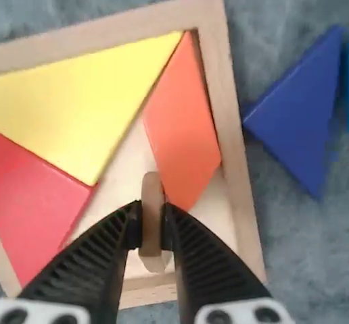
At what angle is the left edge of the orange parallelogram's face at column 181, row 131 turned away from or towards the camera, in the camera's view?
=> towards the camera by 2°
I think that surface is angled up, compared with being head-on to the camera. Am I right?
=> no
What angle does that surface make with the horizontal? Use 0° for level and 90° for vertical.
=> 2°
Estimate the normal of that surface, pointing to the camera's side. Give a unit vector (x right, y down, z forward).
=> [0.00, 0.31, -0.95]
